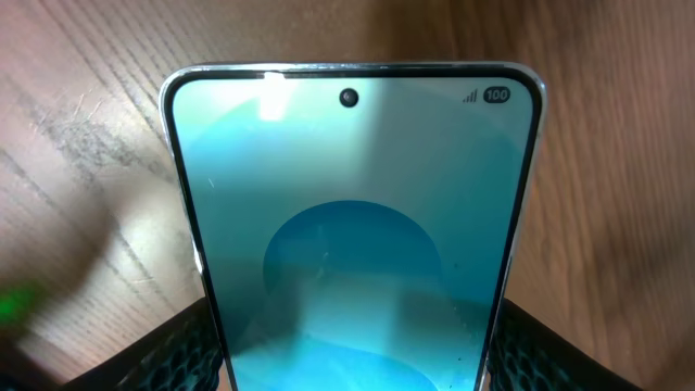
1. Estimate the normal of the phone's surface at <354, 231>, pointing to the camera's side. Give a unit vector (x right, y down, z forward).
x=-0.06, y=0.40, z=-0.91
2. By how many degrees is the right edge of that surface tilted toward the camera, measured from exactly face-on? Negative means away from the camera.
3
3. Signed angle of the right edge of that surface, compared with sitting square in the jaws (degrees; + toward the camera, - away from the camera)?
3
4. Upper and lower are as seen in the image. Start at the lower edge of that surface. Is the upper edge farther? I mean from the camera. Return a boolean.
False
